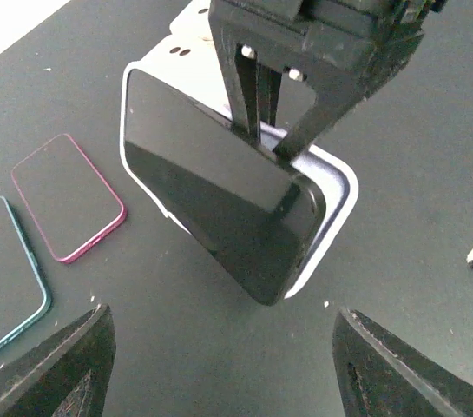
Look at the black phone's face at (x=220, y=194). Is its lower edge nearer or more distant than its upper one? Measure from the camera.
more distant

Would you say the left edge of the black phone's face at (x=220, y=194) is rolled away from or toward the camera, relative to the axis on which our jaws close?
away from the camera

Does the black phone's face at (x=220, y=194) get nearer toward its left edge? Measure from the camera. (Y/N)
N

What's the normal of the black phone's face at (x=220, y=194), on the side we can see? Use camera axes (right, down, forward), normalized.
[-0.72, 0.31, -0.62]

